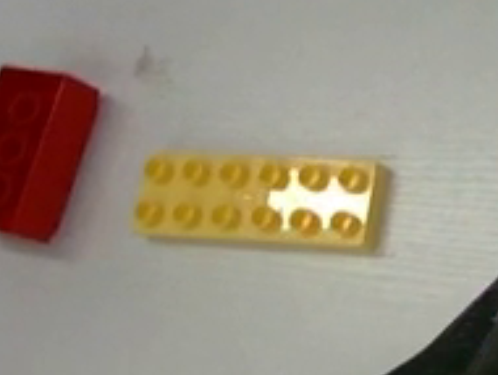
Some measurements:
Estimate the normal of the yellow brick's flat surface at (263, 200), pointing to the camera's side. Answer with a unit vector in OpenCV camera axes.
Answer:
[-0.52, -0.25, -0.82]
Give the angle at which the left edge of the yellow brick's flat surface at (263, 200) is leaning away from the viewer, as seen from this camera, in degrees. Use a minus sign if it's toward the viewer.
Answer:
32
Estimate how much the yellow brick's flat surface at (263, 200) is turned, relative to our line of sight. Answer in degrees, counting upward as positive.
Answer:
16
